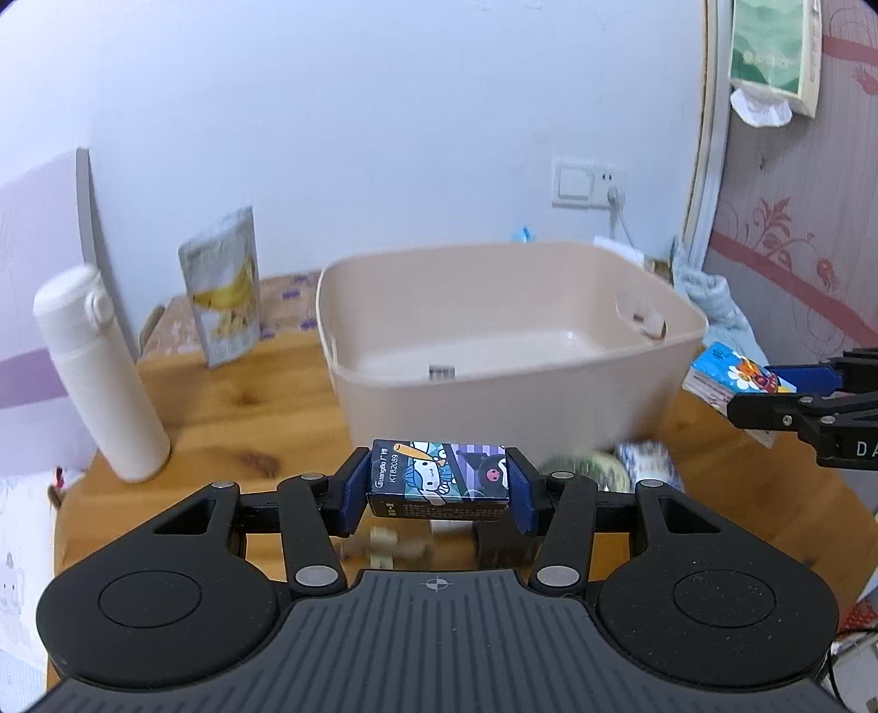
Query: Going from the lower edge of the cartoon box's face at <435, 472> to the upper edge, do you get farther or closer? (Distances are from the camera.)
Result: Farther.
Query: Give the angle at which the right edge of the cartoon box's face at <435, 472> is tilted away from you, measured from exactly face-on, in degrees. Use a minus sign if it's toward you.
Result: 4
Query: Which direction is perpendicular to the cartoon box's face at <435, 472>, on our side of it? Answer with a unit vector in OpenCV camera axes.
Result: [0.06, -0.69, -0.73]
